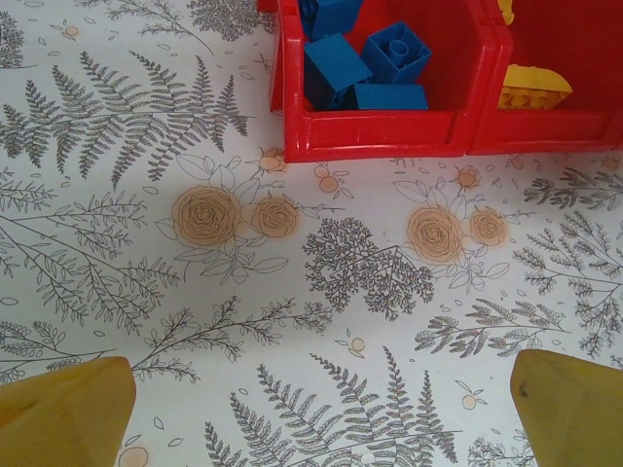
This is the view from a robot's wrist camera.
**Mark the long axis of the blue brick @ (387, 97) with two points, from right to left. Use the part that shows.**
(429, 97) and (347, 96)

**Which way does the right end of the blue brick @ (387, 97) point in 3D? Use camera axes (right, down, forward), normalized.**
(0.98, -0.06, 0.19)

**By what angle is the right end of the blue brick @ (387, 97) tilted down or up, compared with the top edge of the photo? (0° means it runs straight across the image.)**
1° down

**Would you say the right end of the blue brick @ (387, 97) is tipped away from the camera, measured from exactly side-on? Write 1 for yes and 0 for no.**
1

